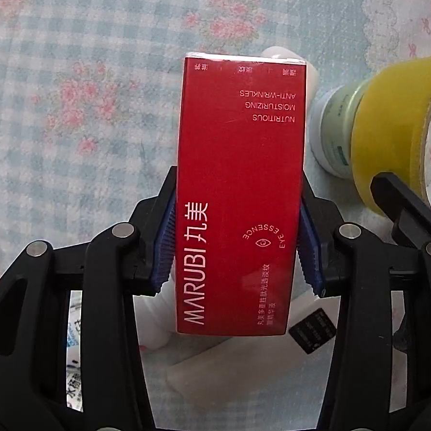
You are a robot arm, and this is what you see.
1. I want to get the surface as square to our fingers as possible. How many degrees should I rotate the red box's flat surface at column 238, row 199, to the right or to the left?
Turn it left by 3 degrees.
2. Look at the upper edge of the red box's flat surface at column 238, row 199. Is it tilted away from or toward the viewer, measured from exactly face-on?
Toward.
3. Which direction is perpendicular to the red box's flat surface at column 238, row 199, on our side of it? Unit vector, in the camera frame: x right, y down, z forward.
x=-0.01, y=0.28, z=-0.96
